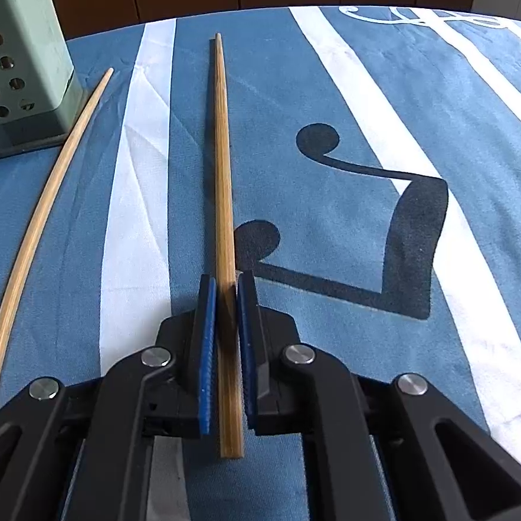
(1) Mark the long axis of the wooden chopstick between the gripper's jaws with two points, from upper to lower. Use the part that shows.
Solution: (218, 33) and (232, 458)
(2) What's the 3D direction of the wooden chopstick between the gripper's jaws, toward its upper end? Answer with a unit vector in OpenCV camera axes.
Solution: [-0.08, -0.86, 0.50]
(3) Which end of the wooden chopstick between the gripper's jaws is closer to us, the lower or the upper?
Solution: lower
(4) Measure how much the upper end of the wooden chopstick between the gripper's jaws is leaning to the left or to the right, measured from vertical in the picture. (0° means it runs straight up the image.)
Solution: left by 2 degrees
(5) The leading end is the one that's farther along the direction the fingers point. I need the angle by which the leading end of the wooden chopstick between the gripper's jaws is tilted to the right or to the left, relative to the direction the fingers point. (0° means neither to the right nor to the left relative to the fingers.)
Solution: left by 2 degrees
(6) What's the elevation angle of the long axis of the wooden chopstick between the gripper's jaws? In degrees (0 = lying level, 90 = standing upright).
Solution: 0 degrees
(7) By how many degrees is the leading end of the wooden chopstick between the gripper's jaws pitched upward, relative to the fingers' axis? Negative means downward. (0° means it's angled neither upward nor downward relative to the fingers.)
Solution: 35
